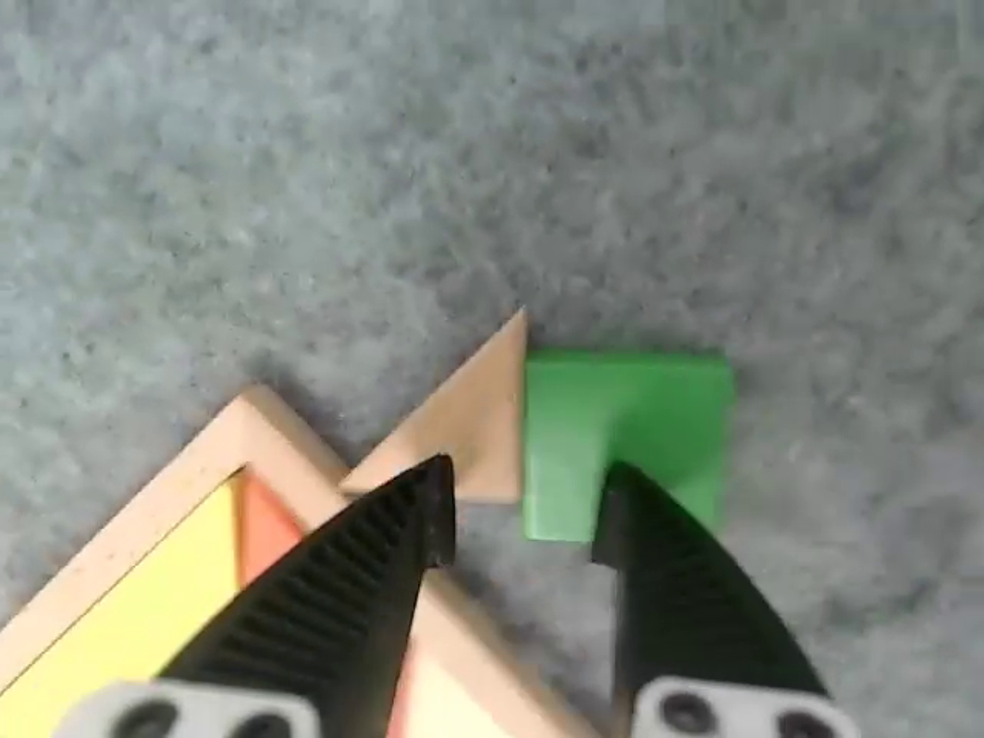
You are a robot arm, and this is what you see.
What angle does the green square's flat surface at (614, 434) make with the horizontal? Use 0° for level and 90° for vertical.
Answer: 1°
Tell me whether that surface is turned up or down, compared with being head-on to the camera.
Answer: Down
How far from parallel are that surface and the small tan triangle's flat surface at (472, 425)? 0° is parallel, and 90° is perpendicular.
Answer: 0°
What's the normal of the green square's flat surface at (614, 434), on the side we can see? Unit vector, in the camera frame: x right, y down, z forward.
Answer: (-0.15, 0.27, -0.95)
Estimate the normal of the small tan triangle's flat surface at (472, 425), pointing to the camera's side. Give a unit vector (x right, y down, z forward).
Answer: (-0.16, 0.27, -0.95)
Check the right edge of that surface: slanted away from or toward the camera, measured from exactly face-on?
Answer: Toward
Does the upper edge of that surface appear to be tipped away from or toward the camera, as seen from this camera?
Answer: Toward
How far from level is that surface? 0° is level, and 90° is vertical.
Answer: 1°
